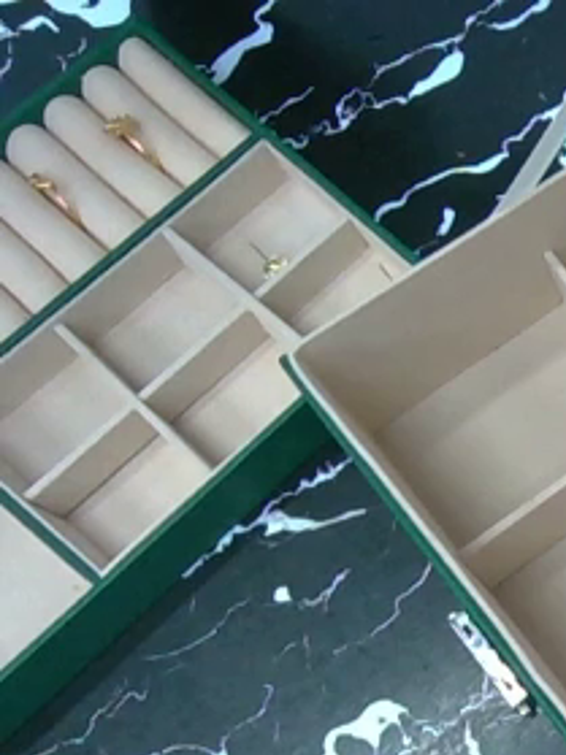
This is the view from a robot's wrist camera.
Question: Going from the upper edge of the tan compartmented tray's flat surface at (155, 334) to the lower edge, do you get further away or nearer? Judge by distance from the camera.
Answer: Nearer

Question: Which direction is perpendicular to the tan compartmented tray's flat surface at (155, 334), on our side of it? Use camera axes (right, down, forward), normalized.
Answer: x=-0.40, y=-0.42, z=-0.81

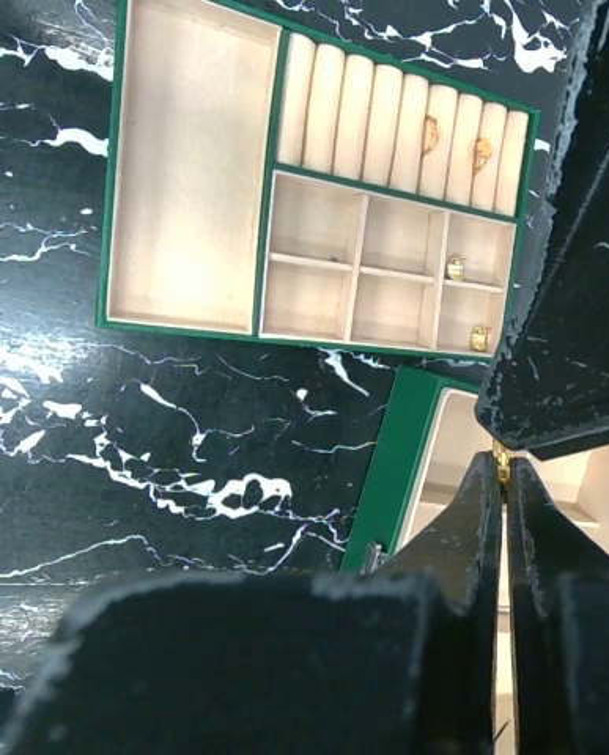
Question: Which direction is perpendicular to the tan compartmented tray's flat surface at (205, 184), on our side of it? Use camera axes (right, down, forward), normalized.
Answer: x=0.22, y=0.17, z=-0.96

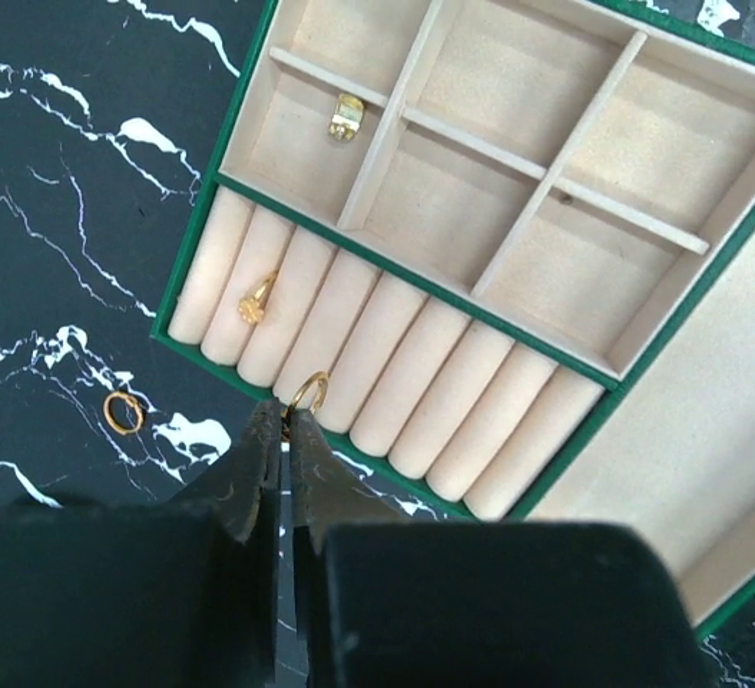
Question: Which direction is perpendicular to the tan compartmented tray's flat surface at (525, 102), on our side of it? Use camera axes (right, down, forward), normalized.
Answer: x=-0.22, y=0.26, z=-0.94

